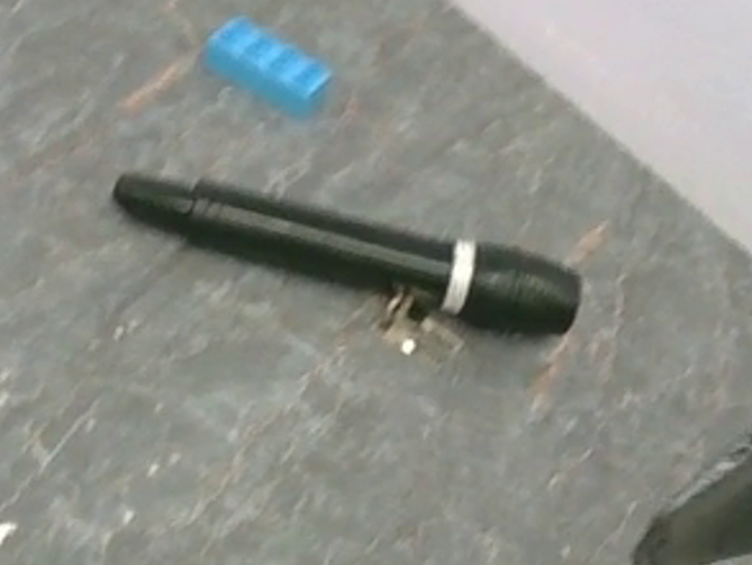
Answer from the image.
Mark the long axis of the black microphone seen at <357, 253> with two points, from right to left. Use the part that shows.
<577, 311> and <114, 189>

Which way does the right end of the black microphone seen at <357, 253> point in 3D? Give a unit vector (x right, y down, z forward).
(0.97, 0.23, 0.05)

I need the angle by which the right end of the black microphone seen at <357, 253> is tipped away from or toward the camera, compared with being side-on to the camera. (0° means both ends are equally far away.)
1 degree away.

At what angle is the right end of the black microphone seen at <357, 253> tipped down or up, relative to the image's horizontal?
15 degrees down.

